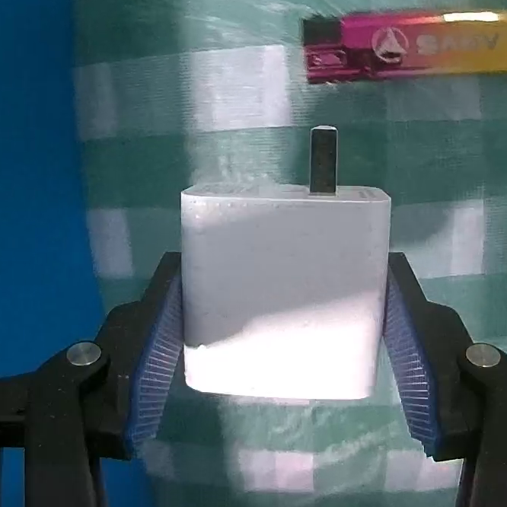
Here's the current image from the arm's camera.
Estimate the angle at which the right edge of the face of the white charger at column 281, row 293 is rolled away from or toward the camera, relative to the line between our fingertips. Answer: Toward by 4°.
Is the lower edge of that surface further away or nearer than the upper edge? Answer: Further away.
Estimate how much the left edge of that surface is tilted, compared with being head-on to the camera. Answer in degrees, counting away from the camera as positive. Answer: 4
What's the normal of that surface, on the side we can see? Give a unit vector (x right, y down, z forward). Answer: (-0.13, 0.26, -0.96)
